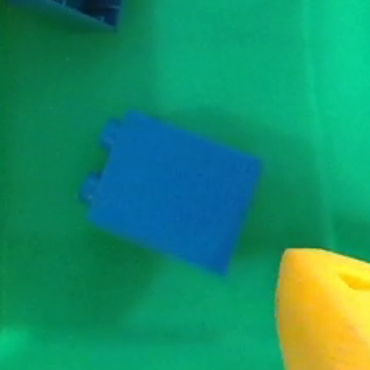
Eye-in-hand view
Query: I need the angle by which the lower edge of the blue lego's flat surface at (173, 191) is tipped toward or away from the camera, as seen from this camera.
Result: Away from the camera by 1 degree
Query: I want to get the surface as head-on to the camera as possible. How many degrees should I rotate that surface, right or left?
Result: Turn it right by 1 degree
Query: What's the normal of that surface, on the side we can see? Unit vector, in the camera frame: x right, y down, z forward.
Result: [0.00, 0.01, -1.00]
